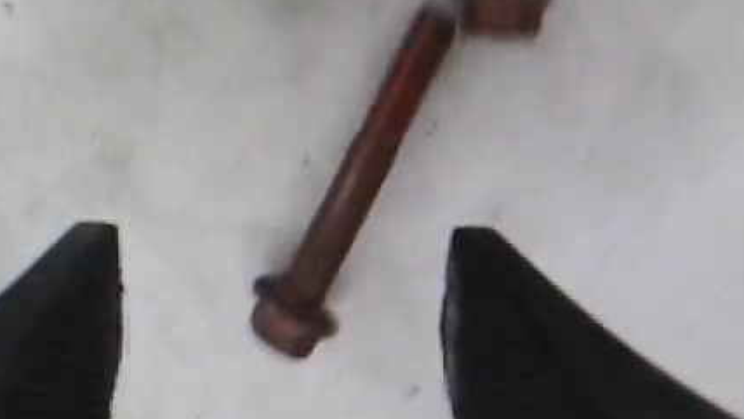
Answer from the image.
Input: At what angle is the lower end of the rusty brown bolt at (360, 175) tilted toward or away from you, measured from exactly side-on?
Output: away by 10°
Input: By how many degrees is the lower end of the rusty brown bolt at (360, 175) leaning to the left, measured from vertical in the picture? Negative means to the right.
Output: 26
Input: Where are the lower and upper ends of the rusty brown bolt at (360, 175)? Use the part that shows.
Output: (275, 348) and (442, 11)
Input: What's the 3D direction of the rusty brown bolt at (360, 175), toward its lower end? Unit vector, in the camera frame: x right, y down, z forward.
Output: [-0.45, 0.87, 0.19]
